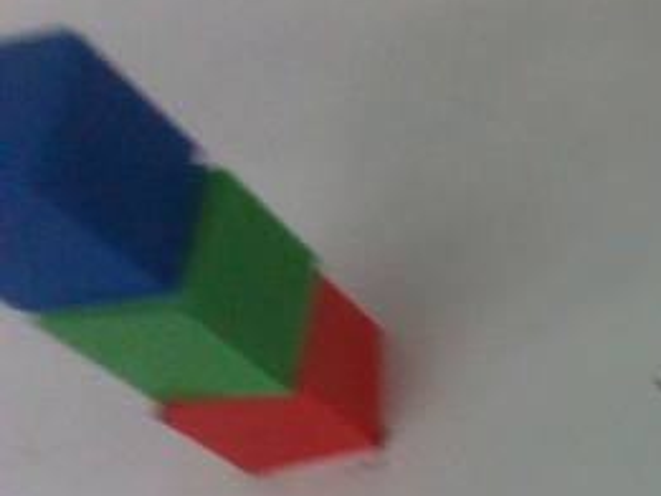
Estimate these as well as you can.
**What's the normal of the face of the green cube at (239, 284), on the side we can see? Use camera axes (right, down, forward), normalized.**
[0.83, -0.17, -0.53]

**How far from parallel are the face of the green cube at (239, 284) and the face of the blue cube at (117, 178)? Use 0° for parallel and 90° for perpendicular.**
1°.

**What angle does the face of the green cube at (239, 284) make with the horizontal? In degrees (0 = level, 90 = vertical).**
86°.

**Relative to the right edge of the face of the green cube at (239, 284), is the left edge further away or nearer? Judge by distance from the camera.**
Nearer.

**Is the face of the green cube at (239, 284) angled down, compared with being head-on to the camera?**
No.

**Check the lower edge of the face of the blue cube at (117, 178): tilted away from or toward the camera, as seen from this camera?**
Toward the camera.

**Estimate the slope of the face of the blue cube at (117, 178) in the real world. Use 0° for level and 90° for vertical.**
86°.

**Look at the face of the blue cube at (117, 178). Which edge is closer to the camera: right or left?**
The left edge.

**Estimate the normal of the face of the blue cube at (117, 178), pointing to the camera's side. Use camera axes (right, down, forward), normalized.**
[0.83, -0.19, -0.52]

